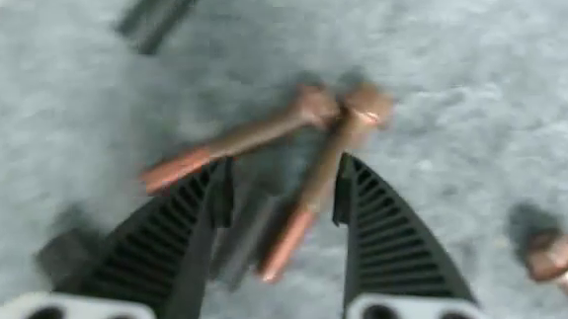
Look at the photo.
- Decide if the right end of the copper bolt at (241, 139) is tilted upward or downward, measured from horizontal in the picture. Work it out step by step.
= Ends: right (335, 98); left (143, 183)
Result: up
